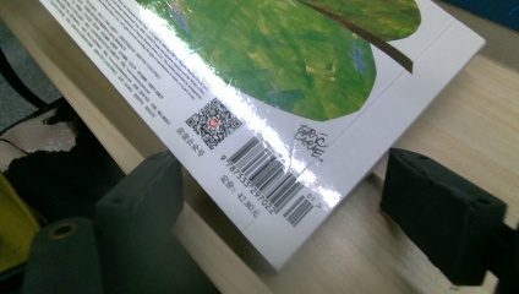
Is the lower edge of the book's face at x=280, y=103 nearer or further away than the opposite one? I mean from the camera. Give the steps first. Normal (right, down, forward): [0.01, -0.23, -0.97]
Result: nearer
